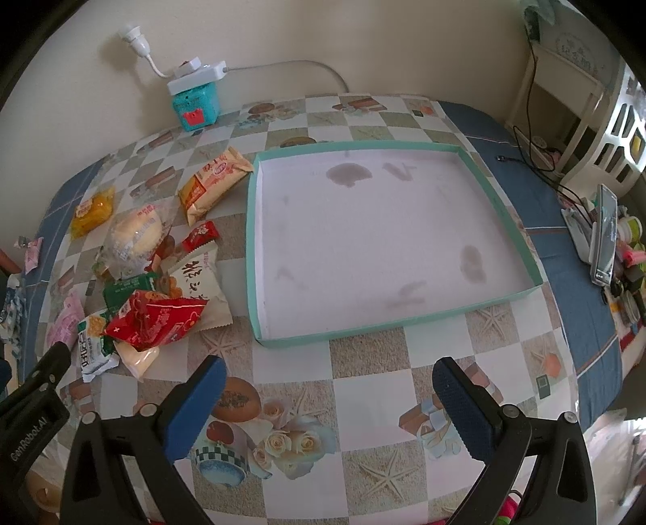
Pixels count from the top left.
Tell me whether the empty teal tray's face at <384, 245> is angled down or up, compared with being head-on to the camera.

Up

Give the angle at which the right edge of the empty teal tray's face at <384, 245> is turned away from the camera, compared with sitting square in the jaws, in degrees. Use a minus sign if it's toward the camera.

-1

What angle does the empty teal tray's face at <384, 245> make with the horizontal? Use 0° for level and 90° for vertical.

0°

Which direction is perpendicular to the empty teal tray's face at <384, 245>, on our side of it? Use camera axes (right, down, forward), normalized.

[-0.03, -0.49, -0.87]

